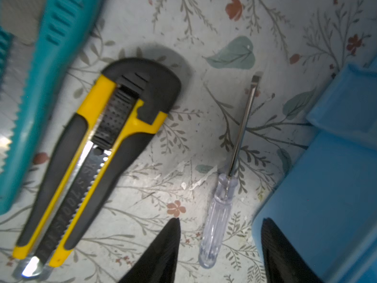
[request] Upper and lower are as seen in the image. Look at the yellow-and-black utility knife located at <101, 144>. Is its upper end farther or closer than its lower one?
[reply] closer
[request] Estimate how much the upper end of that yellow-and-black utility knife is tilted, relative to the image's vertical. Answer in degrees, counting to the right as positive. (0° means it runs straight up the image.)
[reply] 32
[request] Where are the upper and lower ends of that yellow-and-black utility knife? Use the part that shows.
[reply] <156, 59> and <17, 277>
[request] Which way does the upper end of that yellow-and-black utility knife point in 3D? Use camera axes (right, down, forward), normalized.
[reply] [0.58, -0.77, -0.28]
